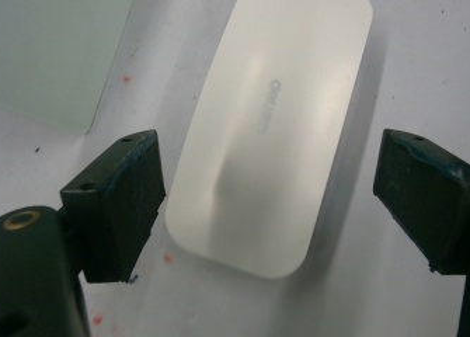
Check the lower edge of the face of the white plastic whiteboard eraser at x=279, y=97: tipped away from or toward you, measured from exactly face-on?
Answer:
toward
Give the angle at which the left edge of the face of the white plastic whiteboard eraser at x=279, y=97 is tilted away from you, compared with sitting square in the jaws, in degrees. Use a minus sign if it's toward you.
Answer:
7
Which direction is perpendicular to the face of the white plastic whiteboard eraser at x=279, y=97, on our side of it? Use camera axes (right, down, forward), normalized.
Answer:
x=-0.18, y=-0.16, z=-0.97
